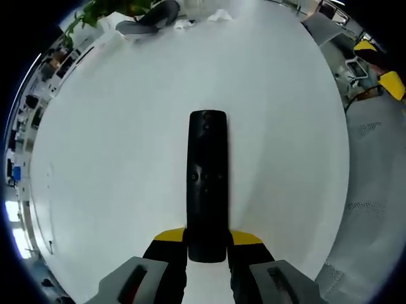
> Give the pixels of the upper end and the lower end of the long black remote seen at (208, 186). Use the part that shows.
(209, 110) and (207, 262)
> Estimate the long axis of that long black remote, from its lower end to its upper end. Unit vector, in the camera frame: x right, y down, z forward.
x=0.02, y=-0.98, z=0.20
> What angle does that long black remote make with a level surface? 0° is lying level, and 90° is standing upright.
2 degrees.
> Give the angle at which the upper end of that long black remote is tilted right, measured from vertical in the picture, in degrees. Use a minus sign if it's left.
1
